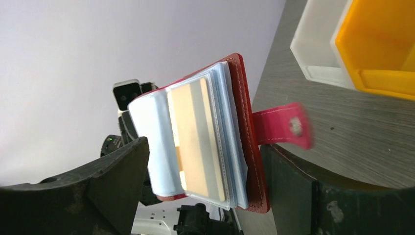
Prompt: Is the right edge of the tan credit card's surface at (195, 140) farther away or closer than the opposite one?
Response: closer

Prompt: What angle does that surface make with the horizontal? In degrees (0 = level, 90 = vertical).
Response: 41°

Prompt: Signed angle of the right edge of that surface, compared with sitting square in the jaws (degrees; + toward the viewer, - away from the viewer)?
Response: 47

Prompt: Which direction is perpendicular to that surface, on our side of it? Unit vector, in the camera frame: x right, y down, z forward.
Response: (-0.74, 0.08, -0.67)

